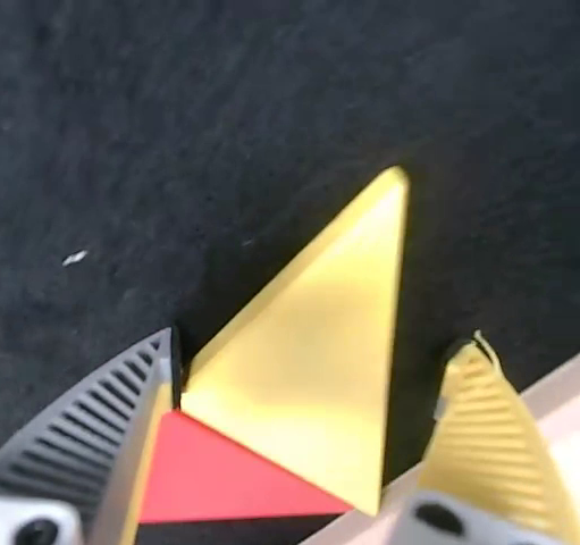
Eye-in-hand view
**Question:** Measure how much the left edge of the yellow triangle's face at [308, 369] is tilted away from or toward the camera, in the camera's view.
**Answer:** toward the camera by 9 degrees

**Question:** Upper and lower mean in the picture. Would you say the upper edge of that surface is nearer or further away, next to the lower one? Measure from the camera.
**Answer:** nearer

